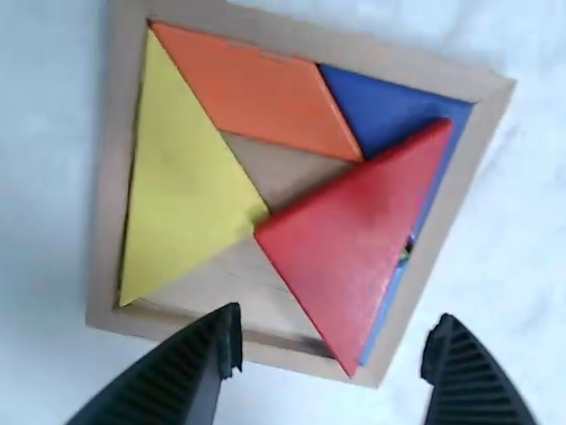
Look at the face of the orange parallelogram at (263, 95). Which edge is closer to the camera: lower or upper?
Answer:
the upper edge
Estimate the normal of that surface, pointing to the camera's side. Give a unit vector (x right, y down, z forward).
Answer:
[0.01, 0.39, -0.92]
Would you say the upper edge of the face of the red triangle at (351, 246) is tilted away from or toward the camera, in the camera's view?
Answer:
toward the camera
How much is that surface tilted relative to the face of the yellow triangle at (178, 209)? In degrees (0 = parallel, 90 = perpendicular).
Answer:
4 deg
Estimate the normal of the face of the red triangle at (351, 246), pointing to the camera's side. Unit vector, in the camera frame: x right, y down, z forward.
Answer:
[0.05, 0.37, -0.93]
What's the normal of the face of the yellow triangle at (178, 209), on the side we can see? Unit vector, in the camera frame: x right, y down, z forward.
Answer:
[0.08, 0.43, -0.90]
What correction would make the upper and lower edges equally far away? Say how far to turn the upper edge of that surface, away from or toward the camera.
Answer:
turn it 25 deg away from the camera
